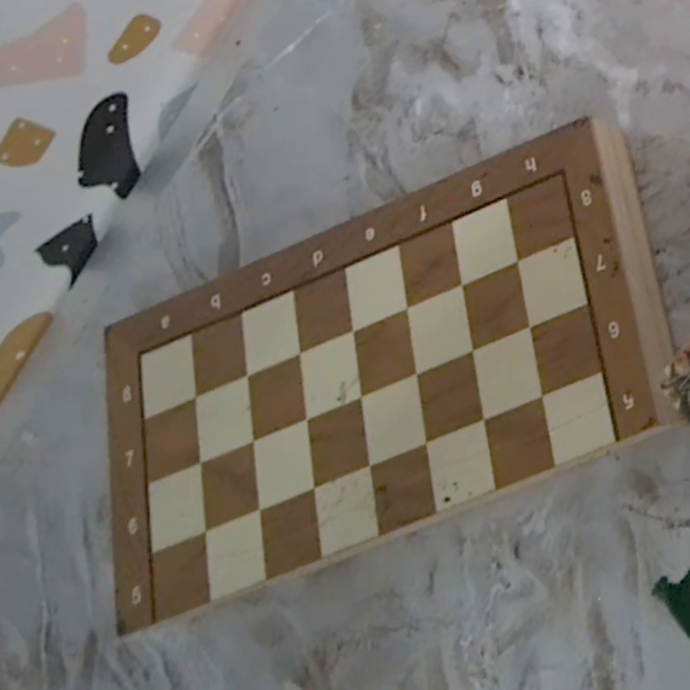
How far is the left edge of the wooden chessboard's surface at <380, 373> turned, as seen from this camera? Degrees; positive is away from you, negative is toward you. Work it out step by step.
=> Normal (right, down, forward): x=-0.66, y=-0.08, z=-0.75
Result: 40
